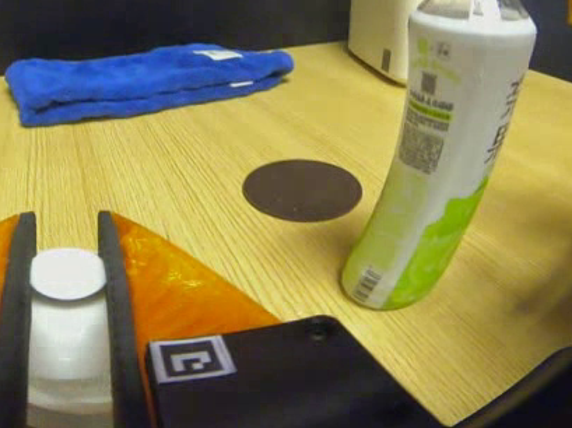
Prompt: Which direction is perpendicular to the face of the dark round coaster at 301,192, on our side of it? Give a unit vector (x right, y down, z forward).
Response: [0.09, -0.78, -0.62]

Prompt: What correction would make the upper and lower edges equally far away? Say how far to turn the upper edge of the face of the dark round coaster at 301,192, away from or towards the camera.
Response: turn it 55 deg towards the camera

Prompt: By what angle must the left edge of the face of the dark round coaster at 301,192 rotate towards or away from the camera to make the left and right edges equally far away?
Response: turn it 9 deg away from the camera

